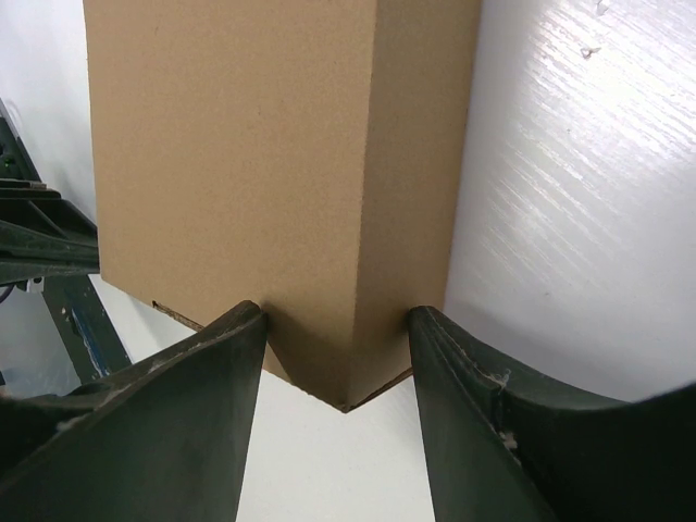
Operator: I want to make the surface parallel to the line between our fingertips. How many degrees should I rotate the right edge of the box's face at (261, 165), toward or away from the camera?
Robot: turn it 38 degrees away from the camera
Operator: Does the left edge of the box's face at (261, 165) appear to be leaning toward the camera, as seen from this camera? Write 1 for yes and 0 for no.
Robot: 0
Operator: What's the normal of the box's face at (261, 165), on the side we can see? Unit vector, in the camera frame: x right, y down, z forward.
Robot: x=-0.61, y=0.14, z=-0.78
